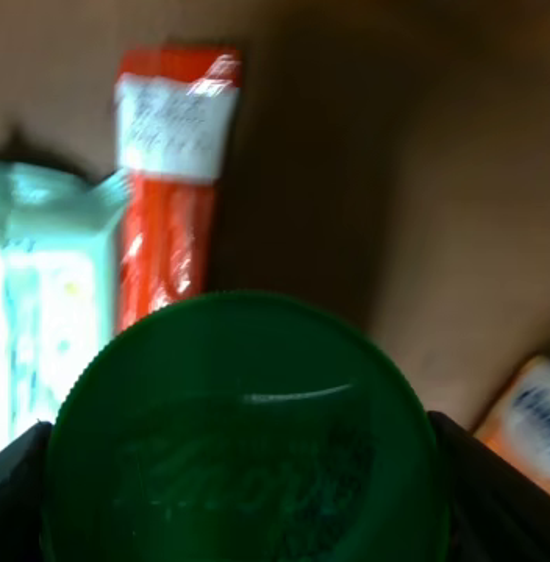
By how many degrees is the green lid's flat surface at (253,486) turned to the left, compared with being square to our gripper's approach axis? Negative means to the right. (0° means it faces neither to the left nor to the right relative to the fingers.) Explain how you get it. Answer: Normal (right, down, forward): [0.09, -0.29, -0.95]
Fingers: [-0.07, -0.42, 0.91]
Result: -1
